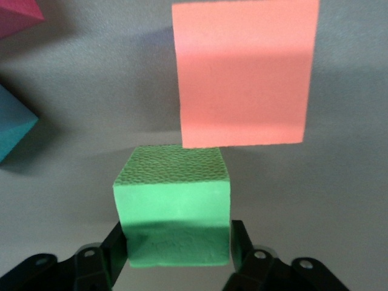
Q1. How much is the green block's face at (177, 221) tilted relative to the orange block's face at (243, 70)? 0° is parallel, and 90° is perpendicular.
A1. 1°

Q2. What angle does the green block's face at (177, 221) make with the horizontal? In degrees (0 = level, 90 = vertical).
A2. 1°

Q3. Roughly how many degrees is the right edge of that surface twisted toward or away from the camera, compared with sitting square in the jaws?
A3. 0°

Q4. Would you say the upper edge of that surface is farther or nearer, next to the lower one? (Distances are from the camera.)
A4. Nearer

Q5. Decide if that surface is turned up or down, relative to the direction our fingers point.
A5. Down

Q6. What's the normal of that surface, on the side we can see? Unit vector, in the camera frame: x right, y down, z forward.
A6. [0.00, 0.32, -0.95]

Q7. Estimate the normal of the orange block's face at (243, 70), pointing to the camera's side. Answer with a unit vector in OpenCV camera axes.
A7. [0.02, 0.34, -0.94]

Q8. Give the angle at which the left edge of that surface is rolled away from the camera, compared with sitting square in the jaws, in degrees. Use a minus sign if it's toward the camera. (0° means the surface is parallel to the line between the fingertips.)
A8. -1

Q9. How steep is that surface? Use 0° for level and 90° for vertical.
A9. 1°

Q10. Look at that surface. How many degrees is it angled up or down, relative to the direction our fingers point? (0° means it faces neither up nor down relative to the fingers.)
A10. Down by 16°

